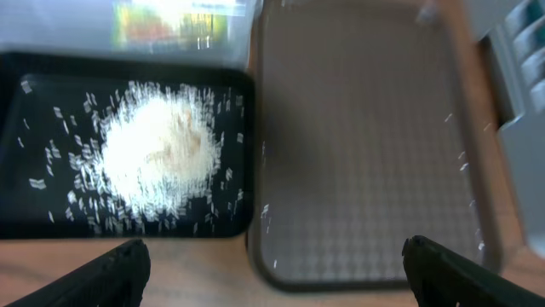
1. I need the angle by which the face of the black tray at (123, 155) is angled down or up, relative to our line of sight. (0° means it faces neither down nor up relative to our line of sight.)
18 deg up
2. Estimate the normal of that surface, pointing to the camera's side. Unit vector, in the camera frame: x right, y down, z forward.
(0.14, -0.30, -0.94)
